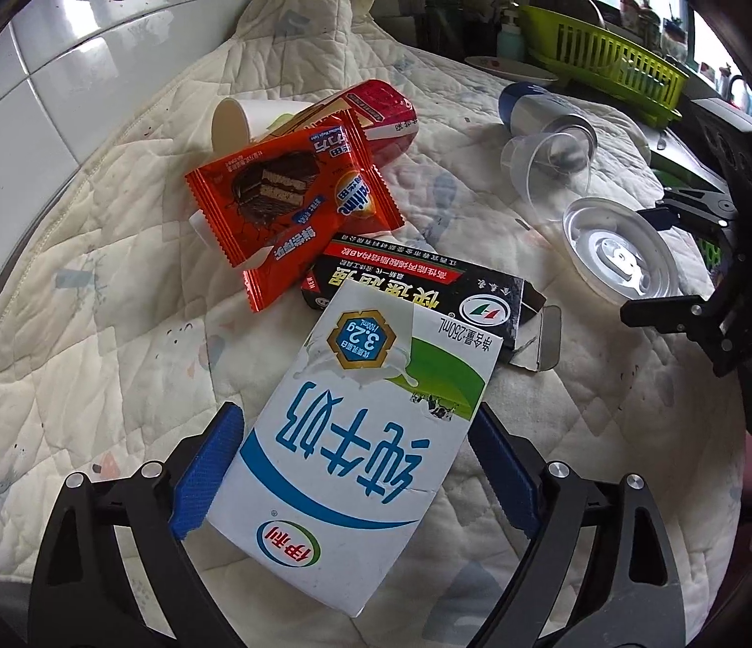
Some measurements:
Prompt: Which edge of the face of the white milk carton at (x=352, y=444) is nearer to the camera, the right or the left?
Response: The right edge

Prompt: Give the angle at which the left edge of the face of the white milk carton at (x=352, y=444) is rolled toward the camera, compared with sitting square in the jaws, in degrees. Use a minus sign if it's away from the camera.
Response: -8

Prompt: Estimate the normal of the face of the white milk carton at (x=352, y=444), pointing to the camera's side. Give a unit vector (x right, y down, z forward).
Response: (-0.07, -0.49, -0.87)

